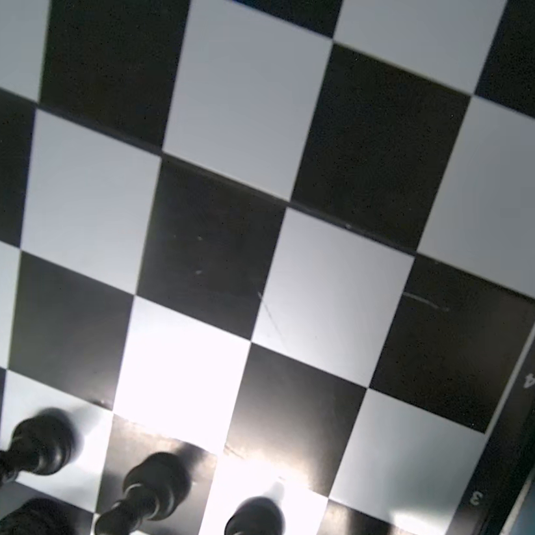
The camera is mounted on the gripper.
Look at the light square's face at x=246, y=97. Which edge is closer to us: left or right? Right
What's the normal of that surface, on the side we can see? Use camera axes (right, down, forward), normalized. [-0.29, 0.03, -0.96]
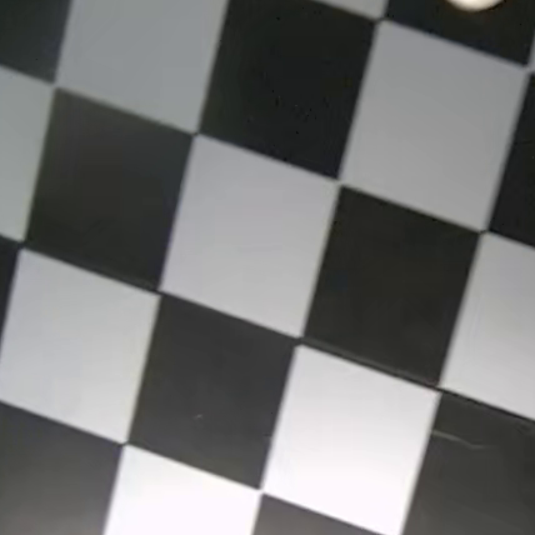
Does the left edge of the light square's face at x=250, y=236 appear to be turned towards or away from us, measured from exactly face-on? Away
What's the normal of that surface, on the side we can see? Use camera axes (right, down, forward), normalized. [-0.38, 0.00, -0.92]
